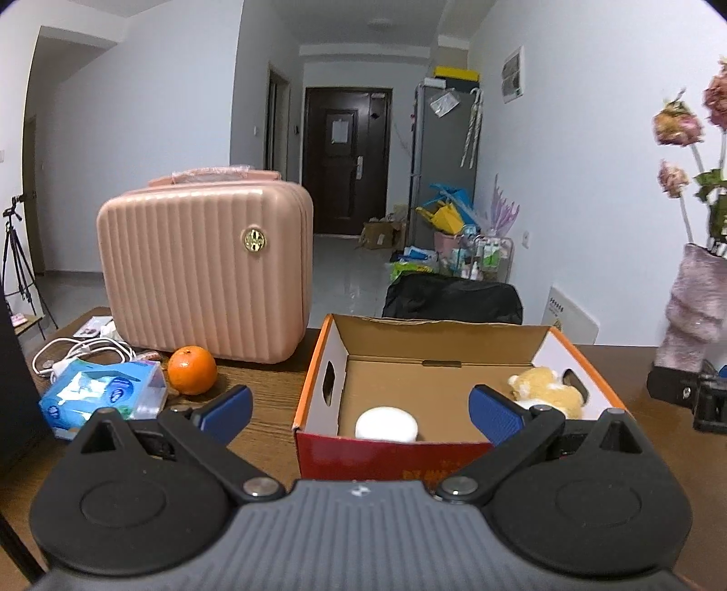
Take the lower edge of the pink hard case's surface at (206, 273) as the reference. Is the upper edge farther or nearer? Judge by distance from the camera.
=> nearer
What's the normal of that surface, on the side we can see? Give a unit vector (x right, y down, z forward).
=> x=-0.02, y=0.36, z=-0.93
